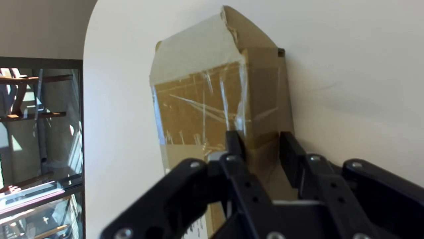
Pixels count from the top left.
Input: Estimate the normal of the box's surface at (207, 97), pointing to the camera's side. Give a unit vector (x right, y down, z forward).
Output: [-0.68, 0.13, -0.72]
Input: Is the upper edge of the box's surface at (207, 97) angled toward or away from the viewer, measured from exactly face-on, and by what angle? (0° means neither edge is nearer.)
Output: 5 deg toward the viewer
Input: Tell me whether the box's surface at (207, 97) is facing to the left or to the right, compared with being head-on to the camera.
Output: To the left
